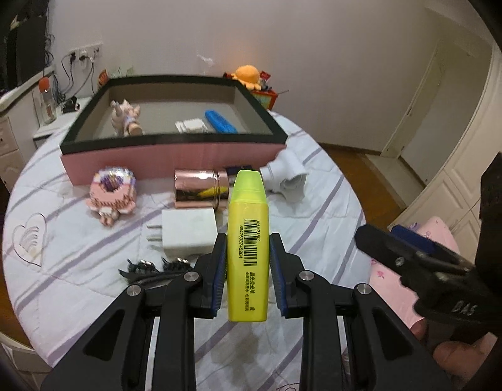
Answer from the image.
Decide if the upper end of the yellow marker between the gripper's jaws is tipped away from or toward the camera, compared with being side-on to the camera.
Away.
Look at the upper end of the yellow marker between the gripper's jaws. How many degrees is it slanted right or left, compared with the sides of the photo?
Right by 1 deg.
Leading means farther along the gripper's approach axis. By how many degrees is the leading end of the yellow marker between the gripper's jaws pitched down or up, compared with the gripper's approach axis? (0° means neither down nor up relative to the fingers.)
Up by 41 deg.
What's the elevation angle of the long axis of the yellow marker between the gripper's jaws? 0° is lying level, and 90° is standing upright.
11 deg.
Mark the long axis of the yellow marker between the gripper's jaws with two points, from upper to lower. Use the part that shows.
(248, 170) and (245, 321)
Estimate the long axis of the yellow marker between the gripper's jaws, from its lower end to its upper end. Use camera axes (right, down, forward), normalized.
[0.01, -0.85, 0.53]
